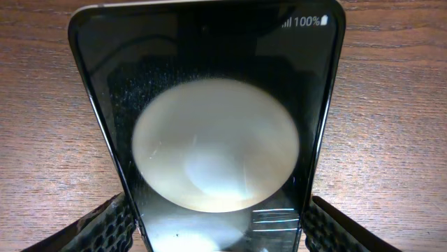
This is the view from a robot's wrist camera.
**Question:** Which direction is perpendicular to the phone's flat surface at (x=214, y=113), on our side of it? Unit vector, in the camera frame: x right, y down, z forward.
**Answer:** (-0.01, 0.45, -0.89)

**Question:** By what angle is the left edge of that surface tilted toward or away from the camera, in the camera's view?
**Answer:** away by 3°

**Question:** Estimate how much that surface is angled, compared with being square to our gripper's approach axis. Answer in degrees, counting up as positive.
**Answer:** -1

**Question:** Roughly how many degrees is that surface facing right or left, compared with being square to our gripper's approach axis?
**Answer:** 0°

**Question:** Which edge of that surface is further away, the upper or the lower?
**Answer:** lower

